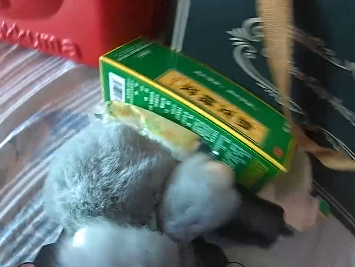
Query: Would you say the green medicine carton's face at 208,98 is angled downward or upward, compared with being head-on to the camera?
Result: Up
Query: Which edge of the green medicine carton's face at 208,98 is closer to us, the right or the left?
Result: Left
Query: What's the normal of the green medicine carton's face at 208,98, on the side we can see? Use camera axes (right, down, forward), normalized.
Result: (0.18, -0.60, -0.78)
